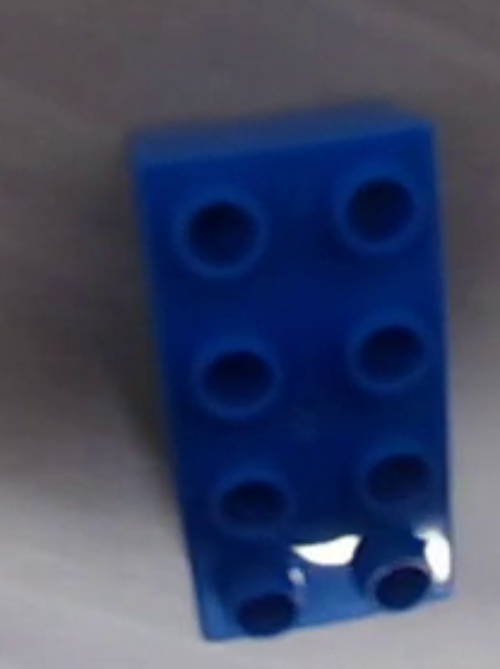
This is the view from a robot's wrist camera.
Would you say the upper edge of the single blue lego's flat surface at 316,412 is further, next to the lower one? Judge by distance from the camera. no
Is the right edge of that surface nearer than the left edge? no
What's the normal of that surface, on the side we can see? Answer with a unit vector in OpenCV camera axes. x=0.16, y=0.32, z=-0.93
